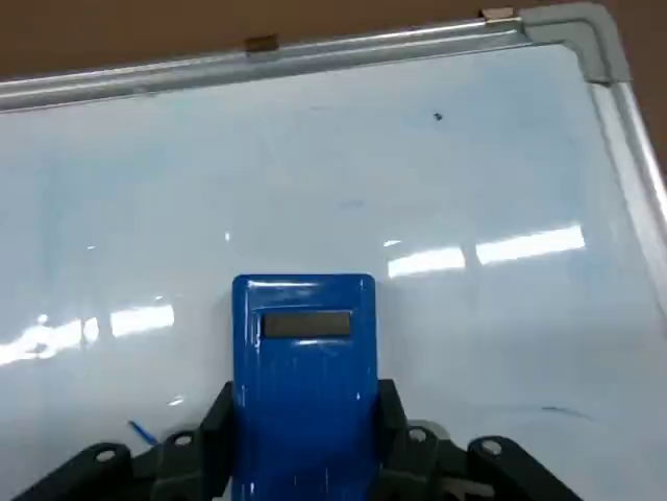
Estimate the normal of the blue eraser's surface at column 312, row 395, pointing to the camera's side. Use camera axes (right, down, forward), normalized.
[0.07, -0.15, -0.99]
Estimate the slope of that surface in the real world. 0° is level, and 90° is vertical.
9 degrees
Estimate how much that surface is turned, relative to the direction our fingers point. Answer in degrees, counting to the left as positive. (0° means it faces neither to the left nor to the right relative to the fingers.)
-5
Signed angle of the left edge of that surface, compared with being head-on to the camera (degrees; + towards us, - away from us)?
1
